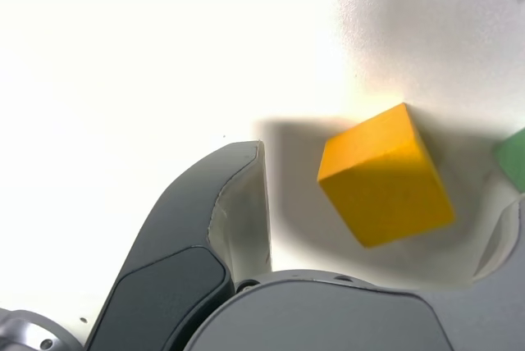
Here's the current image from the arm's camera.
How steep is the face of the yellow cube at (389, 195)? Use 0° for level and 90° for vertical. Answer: 1°.
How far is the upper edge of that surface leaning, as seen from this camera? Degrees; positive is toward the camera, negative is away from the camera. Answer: 33
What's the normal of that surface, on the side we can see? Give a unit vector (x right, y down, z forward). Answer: [-0.25, 0.49, -0.83]
